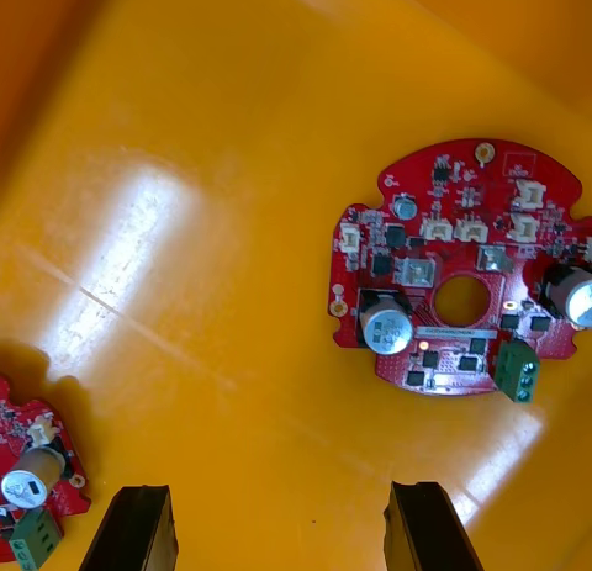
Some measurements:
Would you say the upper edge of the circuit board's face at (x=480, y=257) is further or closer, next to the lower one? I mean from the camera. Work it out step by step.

Normal (right, down, forward): x=-0.01, y=0.32, z=-0.95
Result: Closer.

